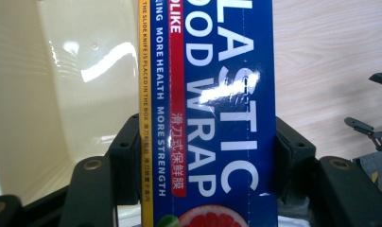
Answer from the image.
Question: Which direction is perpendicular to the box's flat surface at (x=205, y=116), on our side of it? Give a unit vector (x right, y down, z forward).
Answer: (0.13, -0.06, -0.99)

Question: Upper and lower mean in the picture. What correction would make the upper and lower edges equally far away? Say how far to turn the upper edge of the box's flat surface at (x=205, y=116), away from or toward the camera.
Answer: turn it 2° toward the camera

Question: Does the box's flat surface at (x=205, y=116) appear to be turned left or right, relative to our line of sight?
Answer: right

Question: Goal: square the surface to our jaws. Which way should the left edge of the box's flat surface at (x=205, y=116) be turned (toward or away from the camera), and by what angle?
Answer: turn it 5° away from the camera

